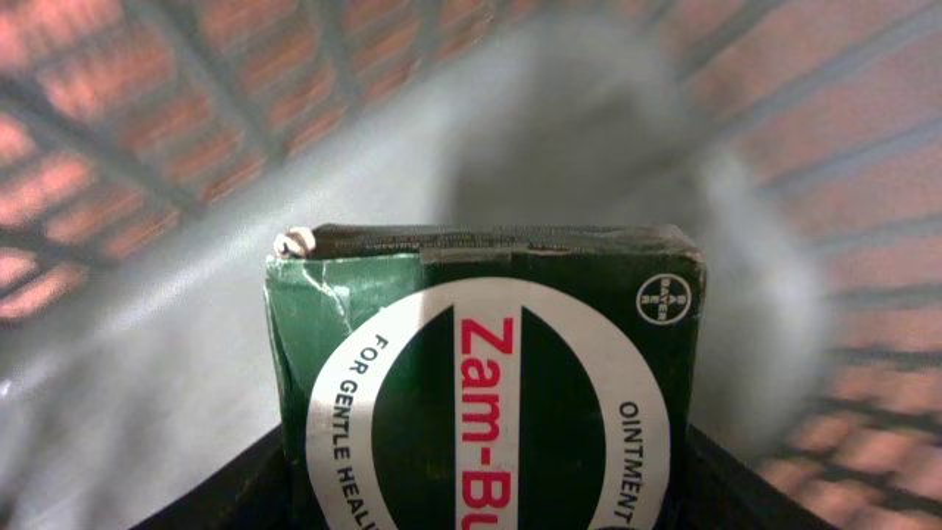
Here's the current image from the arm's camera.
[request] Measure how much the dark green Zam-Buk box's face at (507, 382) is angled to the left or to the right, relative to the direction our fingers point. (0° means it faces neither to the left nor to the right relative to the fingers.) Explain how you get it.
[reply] Normal (right, down, forward): x=0.00, y=0.17, z=-0.99
Fingers: x=0.01, y=-0.44, z=0.90
Result: 0°
